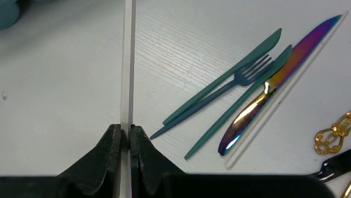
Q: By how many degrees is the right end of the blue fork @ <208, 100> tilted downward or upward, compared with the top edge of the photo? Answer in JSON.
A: {"direction": "up", "degrees": 34}
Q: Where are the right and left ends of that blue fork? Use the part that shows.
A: <271, 58> and <150, 138>
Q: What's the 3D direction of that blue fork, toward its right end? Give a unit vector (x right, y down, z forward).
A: (0.83, -0.56, 0.00)
